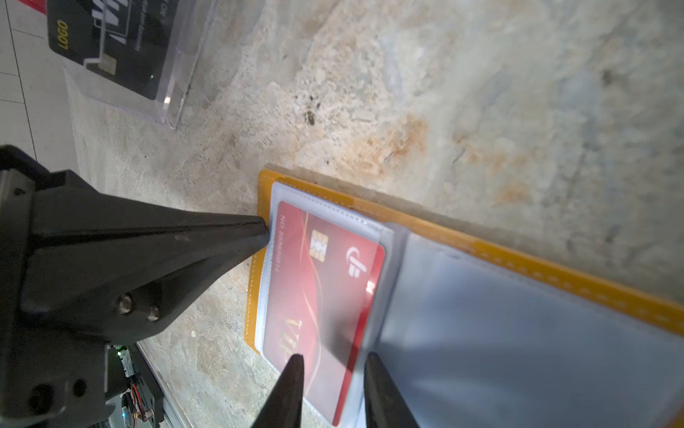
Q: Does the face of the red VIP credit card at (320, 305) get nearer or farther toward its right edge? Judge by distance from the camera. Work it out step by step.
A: Normal (right, down, forward): [-0.57, 0.10, -0.82]
Result: Nearer
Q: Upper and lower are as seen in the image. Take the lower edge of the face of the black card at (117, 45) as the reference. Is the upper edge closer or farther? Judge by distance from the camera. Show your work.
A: Normal (right, down, forward): [0.20, 0.77, -0.61]
Result: Closer
